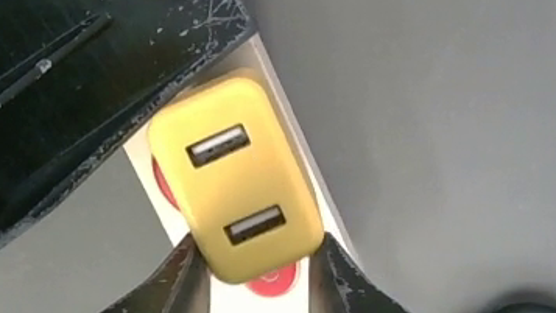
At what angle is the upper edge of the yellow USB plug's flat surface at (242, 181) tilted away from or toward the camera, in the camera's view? toward by 10°
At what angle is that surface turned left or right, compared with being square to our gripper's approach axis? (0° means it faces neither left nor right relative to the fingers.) right by 5°
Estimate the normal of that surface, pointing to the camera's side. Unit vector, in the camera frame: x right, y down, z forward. [0.07, 0.14, -0.99]
